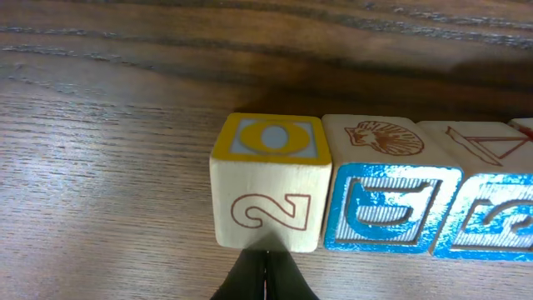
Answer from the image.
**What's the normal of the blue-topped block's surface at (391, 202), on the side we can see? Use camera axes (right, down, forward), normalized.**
x=-0.03, y=0.46, z=-0.89

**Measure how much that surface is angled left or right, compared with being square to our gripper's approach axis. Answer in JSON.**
{"direction": "left", "degrees": 2}

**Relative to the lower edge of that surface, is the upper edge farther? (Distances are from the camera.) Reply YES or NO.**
NO

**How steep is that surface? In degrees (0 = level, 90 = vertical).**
2°

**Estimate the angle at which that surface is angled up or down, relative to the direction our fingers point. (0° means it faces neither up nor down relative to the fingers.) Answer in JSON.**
{"direction": "down", "degrees": 2}

